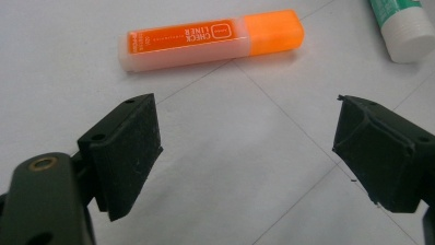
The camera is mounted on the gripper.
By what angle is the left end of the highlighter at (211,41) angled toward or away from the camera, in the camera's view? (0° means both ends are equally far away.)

6° toward

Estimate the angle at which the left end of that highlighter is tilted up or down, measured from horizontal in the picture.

9° down

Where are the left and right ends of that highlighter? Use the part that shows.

(118,56) and (303,27)

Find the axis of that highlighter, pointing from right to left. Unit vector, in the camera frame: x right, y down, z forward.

(-0.98, 0.19, -0.06)

